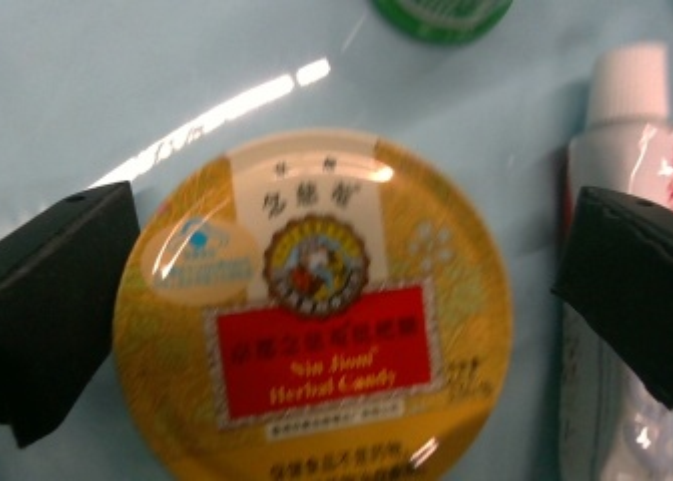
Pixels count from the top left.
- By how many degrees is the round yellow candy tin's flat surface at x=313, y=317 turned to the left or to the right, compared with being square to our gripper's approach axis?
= To the right by 7 degrees
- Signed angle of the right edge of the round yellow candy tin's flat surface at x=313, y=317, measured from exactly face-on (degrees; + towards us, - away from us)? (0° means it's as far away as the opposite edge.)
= -5
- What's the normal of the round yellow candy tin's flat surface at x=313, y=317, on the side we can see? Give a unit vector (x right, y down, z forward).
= x=0.15, y=0.00, z=-0.99
